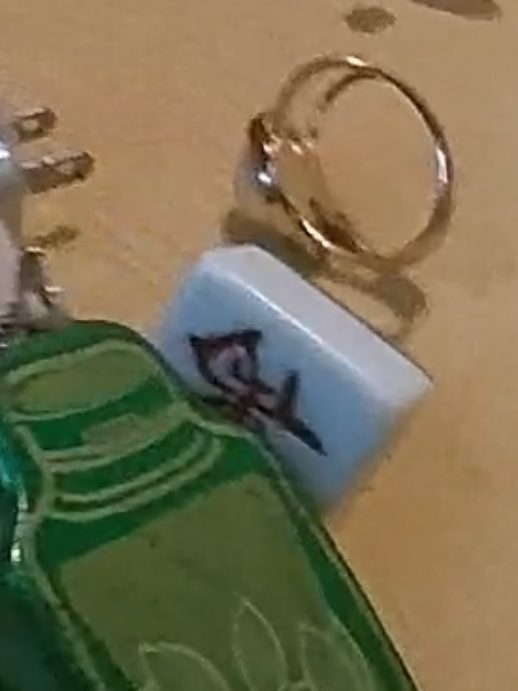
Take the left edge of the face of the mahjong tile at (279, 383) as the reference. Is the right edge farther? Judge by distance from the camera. No
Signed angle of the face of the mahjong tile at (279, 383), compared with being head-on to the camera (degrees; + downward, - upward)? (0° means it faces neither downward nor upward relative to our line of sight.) 1
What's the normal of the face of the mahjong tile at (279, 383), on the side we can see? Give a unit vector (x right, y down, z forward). x=-0.20, y=0.00, z=-0.98
